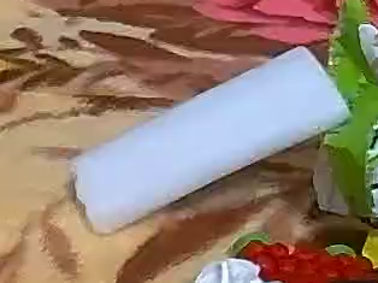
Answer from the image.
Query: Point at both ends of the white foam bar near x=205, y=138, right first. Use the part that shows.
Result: x=332, y=79 and x=77, y=201
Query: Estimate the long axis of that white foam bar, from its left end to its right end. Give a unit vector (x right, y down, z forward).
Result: [0.89, -0.46, 0.03]
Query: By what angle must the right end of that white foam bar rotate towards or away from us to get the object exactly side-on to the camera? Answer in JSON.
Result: {"turn": "towards", "degrees": 3}
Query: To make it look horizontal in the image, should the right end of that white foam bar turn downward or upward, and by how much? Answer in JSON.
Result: {"turn": "down", "degrees": 26}
